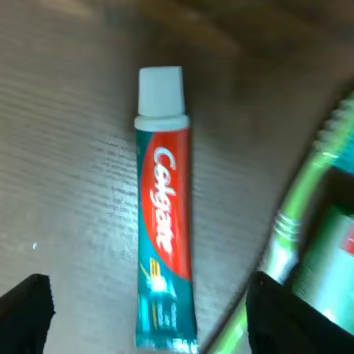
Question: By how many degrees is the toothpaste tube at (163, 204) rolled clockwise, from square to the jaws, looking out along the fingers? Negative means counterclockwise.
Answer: -3

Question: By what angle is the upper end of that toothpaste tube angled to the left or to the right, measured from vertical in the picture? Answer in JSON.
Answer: {"direction": "left", "degrees": 1}

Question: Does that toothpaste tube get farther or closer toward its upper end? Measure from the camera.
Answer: Closer

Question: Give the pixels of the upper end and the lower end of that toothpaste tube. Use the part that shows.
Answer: (161, 67) and (164, 352)

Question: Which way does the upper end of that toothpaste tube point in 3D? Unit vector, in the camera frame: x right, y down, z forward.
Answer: x=0.00, y=-0.93, z=-0.38

